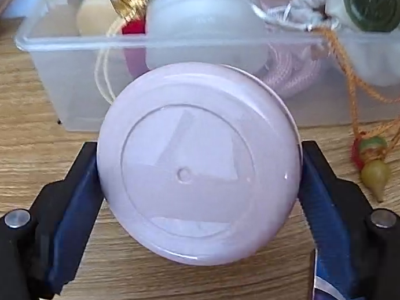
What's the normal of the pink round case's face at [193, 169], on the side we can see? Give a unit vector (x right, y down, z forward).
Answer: [-0.25, 0.21, -0.94]
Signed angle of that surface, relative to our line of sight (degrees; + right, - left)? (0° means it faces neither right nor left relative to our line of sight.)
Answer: -16
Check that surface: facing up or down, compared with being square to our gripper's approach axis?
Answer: up
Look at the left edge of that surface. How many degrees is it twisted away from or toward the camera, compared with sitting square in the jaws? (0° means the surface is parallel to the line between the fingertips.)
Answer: 15 degrees away from the camera
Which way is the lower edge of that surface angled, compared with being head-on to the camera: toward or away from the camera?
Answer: away from the camera
